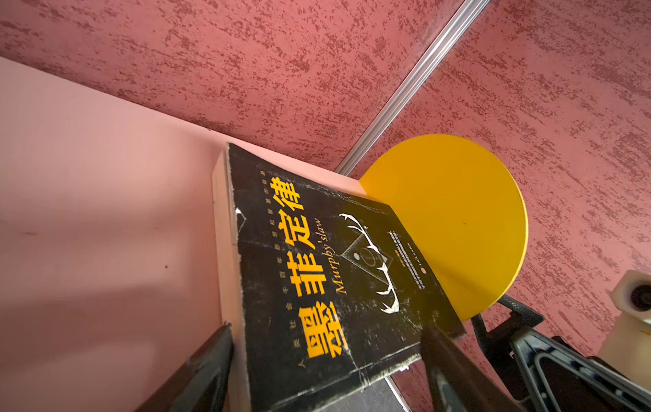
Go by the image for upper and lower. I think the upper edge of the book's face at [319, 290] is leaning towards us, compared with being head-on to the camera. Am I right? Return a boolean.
false
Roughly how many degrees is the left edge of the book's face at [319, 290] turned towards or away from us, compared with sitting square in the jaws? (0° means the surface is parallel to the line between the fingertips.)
towards by 38 degrees
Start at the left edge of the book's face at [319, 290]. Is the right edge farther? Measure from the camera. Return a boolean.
true
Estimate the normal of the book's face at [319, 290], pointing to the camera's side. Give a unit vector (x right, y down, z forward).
[0.61, -0.61, -0.50]
